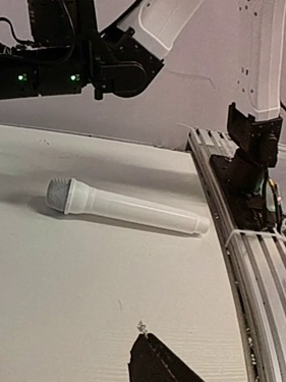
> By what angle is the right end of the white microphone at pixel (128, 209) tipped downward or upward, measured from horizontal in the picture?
Down by 13 deg.
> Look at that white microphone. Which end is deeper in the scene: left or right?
Right.
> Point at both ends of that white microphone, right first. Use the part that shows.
(209, 227) and (47, 190)
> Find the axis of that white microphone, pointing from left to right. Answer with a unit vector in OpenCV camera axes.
(0.95, 0.22, 0.22)
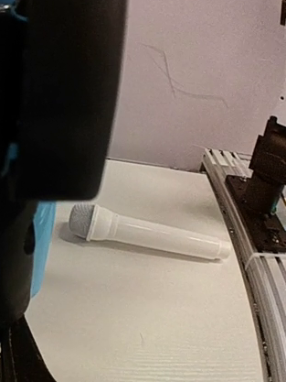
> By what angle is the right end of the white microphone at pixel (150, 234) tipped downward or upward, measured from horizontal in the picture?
Down by 12 deg.
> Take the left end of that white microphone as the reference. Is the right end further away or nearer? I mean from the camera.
Further away.
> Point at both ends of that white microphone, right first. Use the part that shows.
(231, 251) and (70, 216)
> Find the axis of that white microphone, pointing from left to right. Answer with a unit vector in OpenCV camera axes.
(0.96, 0.21, 0.20)
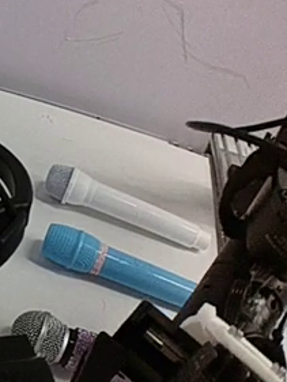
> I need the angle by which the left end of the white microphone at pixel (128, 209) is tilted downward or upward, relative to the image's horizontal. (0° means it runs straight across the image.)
Up by 23 deg.
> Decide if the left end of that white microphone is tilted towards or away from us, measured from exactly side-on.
Towards.
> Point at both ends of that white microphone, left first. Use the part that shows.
(47, 176) and (210, 244)
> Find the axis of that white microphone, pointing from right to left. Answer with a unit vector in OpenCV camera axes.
(-0.91, -0.37, -0.21)
